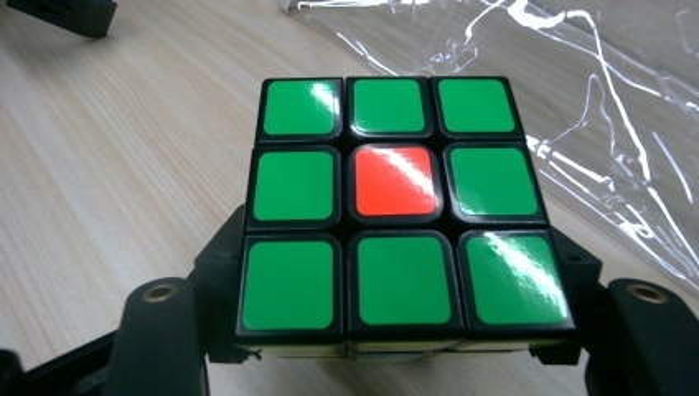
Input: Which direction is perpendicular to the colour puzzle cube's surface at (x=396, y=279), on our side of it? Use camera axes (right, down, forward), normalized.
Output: (-0.05, -0.41, -0.91)
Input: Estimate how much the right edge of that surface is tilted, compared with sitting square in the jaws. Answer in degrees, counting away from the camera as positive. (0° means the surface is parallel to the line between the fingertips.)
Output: -3
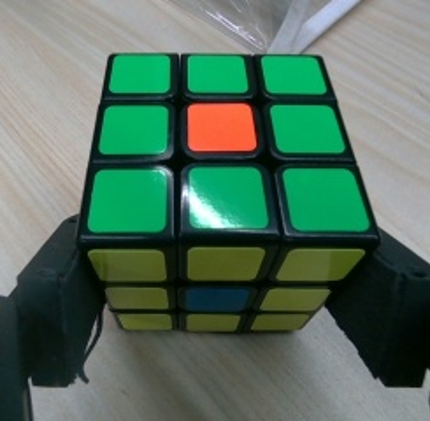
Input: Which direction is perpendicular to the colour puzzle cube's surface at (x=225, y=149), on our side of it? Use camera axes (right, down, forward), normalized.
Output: (0.04, -0.51, -0.86)
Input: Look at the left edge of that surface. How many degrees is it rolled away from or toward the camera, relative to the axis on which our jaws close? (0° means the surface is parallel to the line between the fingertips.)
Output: 3 deg away
